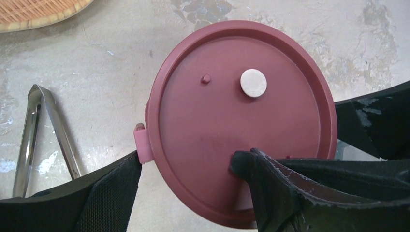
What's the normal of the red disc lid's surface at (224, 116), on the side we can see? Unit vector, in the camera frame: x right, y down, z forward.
[0.26, -0.09, -0.96]
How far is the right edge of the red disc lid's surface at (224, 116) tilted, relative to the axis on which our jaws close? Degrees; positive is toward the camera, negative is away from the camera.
-16
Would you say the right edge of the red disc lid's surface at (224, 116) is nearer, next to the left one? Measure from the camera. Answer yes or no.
No
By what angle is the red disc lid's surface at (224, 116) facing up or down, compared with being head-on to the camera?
Up by 5 degrees
